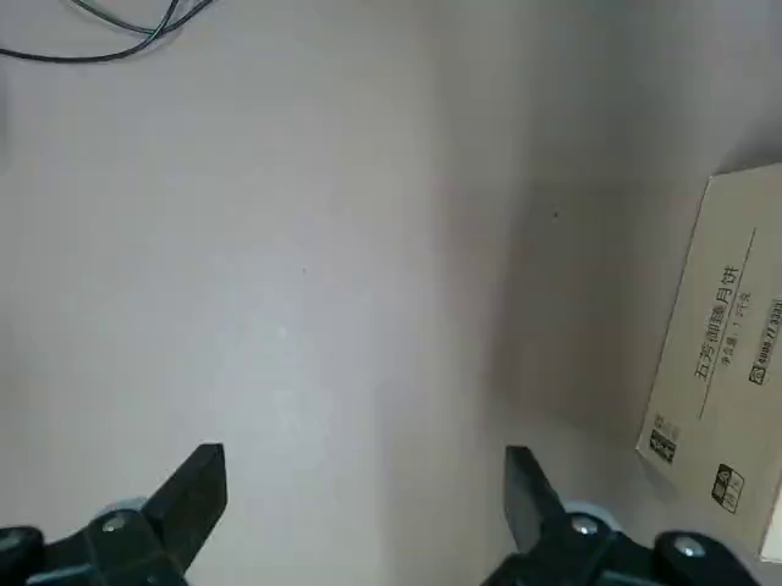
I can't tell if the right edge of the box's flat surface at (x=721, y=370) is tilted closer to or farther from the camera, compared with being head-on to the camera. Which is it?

closer to the camera

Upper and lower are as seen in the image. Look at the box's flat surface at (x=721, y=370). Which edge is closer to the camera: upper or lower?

the lower edge

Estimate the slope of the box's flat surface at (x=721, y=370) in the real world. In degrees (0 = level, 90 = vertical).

85 degrees

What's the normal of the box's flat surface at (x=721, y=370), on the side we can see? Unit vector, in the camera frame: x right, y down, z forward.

[-0.98, -0.19, 0.06]

